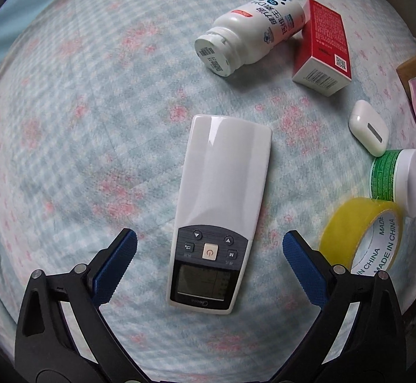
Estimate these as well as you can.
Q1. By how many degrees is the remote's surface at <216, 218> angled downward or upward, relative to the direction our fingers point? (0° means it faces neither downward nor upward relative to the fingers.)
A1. Up by 13°

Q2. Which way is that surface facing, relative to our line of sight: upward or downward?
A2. Down

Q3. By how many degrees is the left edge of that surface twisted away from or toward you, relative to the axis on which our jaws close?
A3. Away by 1°

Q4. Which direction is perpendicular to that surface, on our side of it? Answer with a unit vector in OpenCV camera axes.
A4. [-0.03, 0.10, -0.99]

